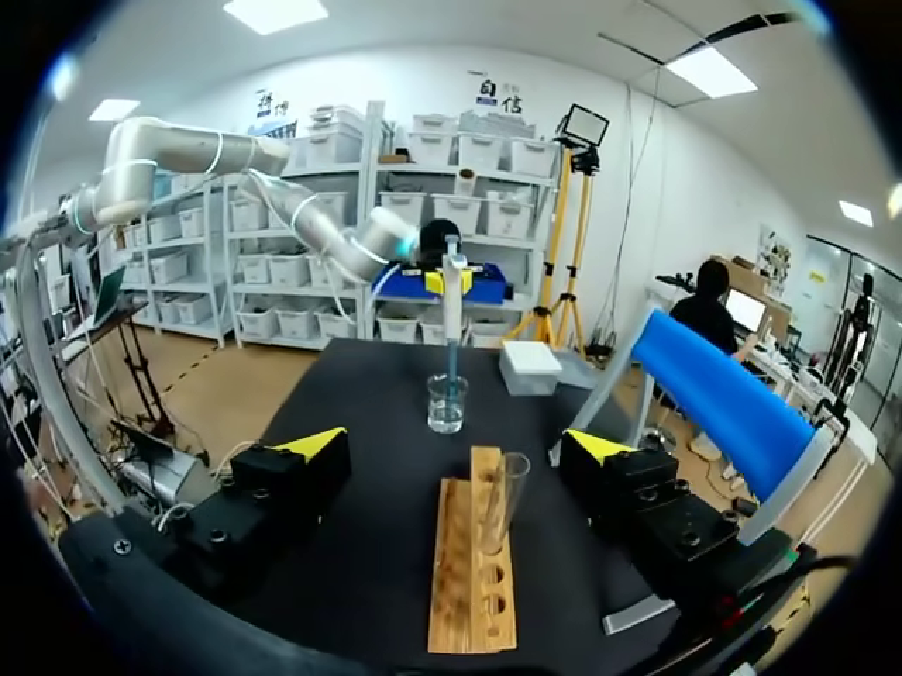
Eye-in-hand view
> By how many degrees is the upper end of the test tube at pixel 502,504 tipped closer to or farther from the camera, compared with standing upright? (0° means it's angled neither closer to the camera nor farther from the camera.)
Farther by 5°.
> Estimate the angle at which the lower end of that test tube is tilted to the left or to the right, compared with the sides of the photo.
Left by 18°.
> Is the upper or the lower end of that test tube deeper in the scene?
Lower.
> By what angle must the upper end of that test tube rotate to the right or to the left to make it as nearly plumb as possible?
Turn it right by 2°.
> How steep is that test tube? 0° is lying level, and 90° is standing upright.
85°.
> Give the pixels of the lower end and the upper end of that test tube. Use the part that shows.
485,554 and 518,453
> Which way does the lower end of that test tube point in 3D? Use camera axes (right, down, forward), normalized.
x=-0.08, y=0.94, z=0.34
